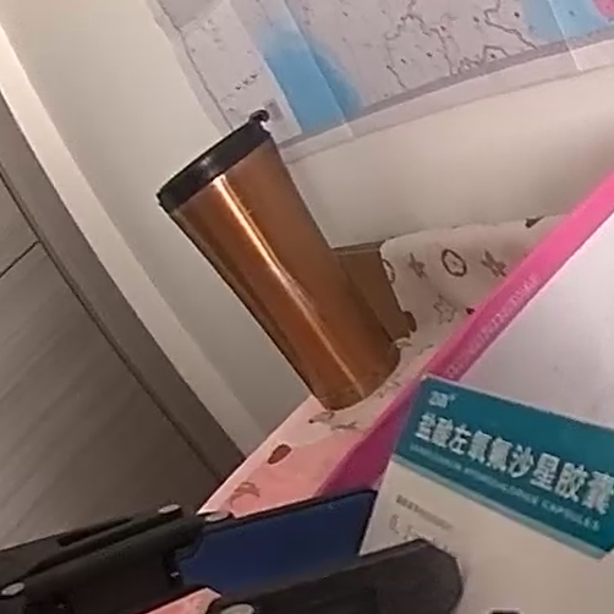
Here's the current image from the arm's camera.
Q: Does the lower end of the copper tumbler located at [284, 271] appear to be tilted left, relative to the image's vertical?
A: No.
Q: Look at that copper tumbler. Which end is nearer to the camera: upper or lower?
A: Upper.
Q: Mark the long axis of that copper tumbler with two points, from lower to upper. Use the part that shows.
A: [370, 393] and [204, 148]
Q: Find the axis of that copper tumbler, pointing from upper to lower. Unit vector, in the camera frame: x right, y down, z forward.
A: x=0.56, y=0.77, z=0.31
